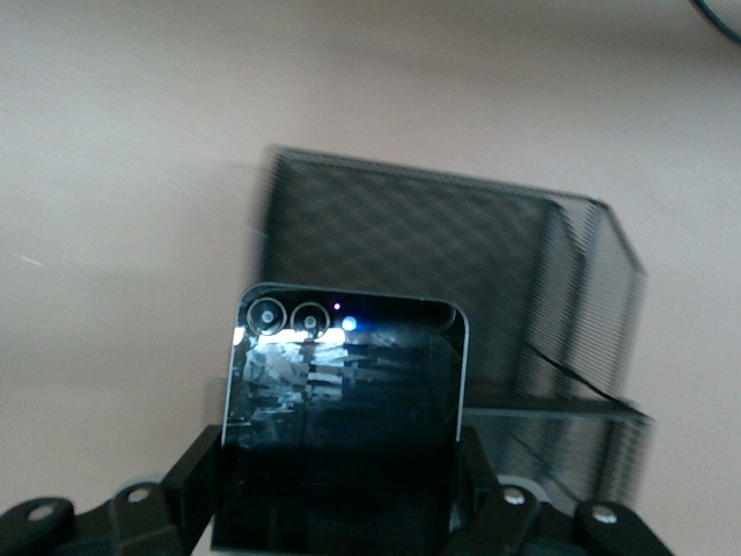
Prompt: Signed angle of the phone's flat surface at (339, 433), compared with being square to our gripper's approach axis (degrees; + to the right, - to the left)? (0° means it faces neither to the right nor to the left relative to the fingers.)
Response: 1

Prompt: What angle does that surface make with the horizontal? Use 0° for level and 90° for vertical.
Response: 13 degrees

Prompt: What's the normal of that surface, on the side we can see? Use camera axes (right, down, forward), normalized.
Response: (0.01, -0.02, -1.00)

